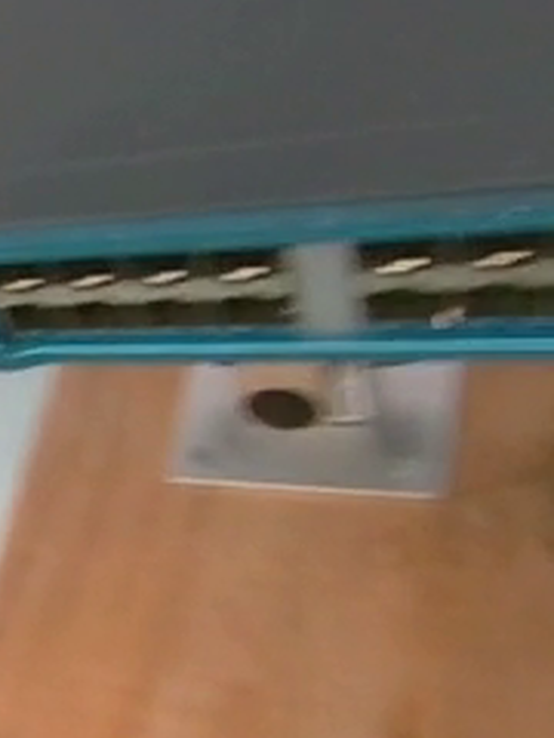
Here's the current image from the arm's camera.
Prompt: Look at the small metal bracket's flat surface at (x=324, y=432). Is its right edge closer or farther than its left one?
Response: Closer.

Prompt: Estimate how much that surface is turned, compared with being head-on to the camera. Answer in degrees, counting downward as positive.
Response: -30

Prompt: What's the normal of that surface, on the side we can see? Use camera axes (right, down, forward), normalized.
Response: (-0.17, -0.54, -0.83)

